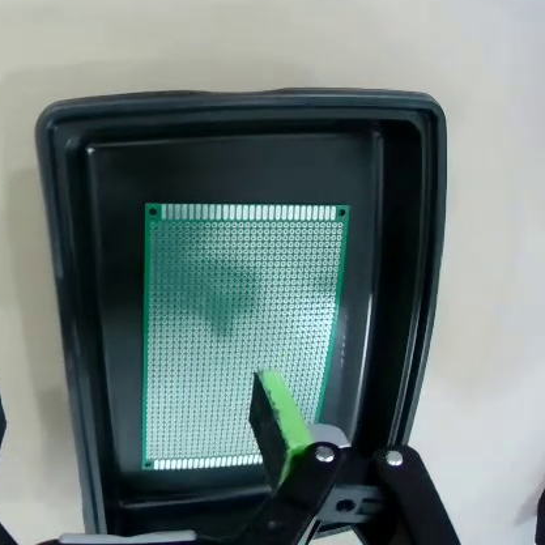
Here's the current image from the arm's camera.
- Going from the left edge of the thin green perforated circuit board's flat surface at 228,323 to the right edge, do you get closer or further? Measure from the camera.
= further
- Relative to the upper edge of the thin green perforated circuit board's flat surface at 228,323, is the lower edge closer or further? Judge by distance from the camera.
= further
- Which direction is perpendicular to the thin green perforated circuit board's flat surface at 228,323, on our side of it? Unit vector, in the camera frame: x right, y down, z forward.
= x=0.36, y=0.27, z=-0.89
